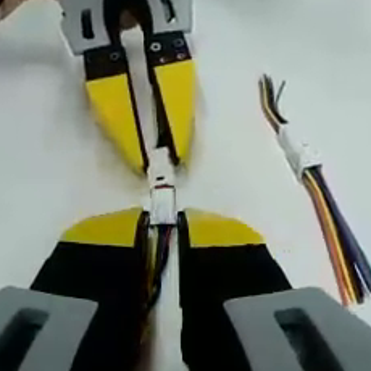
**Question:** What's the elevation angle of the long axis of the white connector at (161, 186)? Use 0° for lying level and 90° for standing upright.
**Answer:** 0°

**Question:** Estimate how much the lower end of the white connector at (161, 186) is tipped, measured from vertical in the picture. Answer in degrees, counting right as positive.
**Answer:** 4

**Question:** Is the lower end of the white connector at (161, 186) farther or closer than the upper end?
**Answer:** Closer

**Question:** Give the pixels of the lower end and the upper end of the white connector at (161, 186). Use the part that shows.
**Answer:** (164, 225) and (159, 147)

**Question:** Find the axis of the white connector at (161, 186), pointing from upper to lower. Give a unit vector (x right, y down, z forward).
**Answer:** (0.10, 0.70, -0.71)

